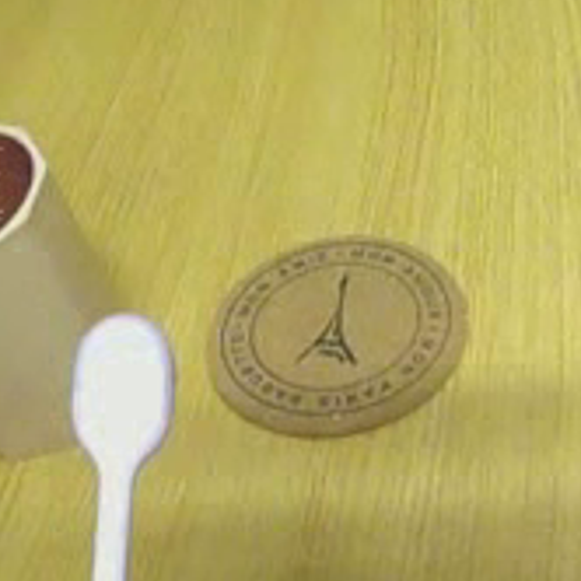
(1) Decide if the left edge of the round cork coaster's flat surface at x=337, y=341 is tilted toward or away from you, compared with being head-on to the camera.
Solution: away
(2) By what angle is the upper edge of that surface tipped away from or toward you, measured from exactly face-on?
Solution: 37 degrees away
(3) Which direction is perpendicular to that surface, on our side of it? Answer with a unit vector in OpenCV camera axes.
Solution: (-0.24, -0.63, -0.74)
